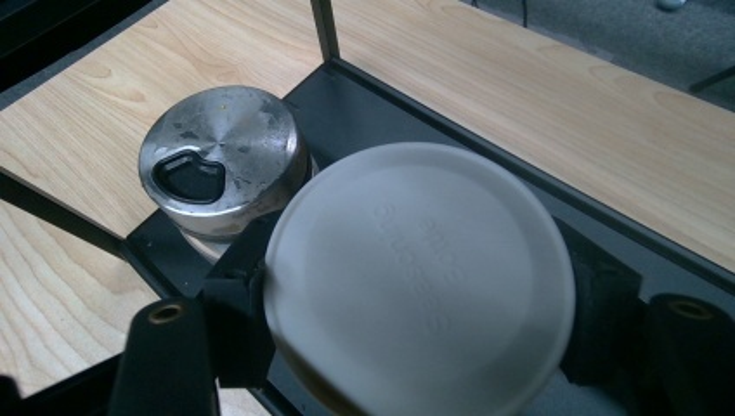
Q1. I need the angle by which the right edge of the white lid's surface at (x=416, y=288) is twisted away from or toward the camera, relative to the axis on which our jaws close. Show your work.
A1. Normal (right, down, forward): x=-0.05, y=-0.48, z=-0.88
Line between the fingertips: x=1.00, y=0.01, z=0.01
Result: toward the camera by 3°

